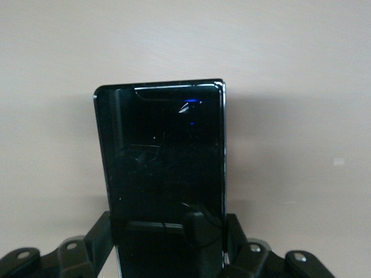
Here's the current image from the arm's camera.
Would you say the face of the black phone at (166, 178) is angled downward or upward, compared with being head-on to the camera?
down
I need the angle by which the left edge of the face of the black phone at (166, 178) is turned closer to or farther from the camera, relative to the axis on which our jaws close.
farther by 7 deg
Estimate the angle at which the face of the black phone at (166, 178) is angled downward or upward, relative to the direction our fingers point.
down by 7 deg
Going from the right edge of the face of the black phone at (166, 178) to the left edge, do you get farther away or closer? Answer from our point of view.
farther away
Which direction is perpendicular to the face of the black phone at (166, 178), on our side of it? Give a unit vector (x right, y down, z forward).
x=-0.12, y=0.22, z=-0.97
